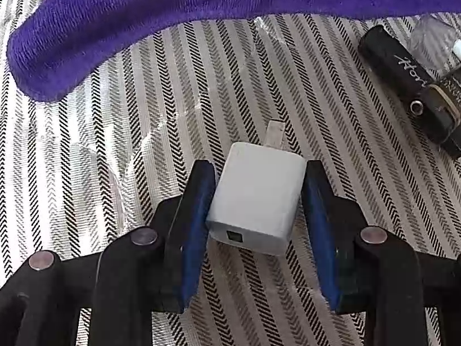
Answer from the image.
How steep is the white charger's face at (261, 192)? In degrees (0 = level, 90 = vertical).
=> 8 degrees
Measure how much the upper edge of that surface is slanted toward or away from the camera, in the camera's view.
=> away by 17 degrees
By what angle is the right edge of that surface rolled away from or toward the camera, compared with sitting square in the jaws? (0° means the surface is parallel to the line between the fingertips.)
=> 0 degrees
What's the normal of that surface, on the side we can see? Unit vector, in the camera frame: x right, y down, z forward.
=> x=-0.05, y=-0.34, z=-0.94
